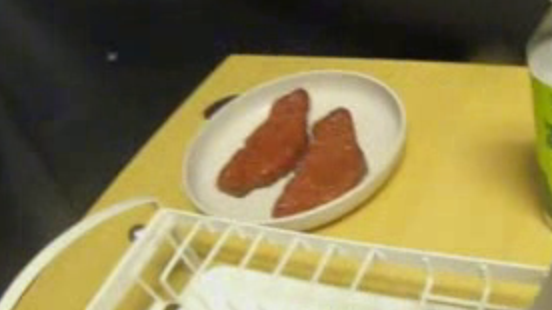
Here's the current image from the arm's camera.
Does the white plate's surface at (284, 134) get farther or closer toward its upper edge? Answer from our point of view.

Farther

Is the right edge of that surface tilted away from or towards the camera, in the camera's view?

Towards the camera

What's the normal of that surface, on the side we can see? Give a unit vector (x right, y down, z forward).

[-0.33, -0.70, -0.63]

